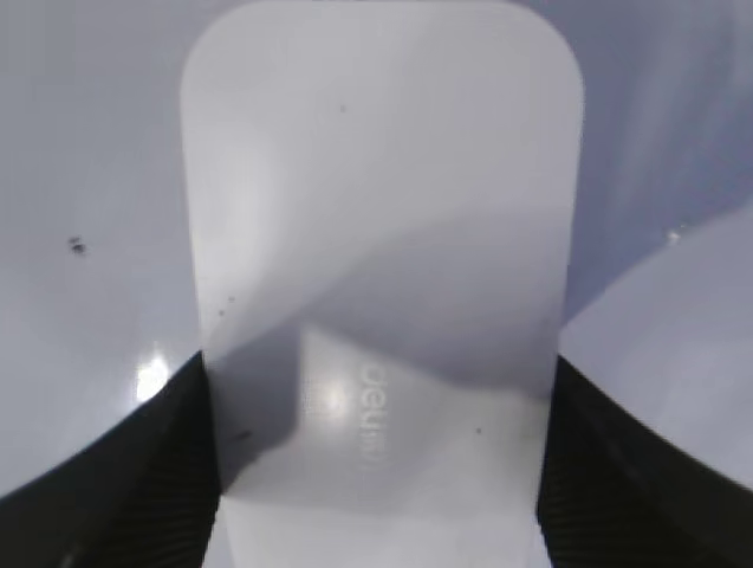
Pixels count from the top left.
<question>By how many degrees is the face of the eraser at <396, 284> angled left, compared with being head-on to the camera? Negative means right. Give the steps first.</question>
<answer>Normal (right, down, forward): x=-0.04, y=0.33, z=-0.94
Result: 0</answer>
